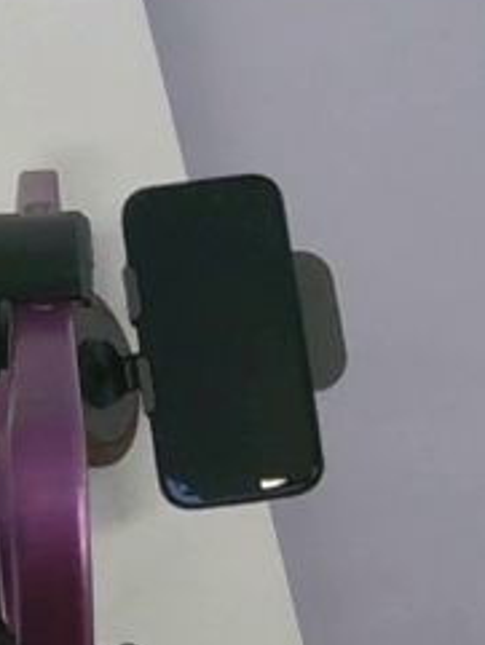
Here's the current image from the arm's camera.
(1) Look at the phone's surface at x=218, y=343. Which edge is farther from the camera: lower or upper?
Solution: Upper
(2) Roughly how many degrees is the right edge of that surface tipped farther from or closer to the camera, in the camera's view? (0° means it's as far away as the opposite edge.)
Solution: 2 degrees farther
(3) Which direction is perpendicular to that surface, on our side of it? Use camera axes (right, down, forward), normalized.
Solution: [0.06, -0.20, -0.98]
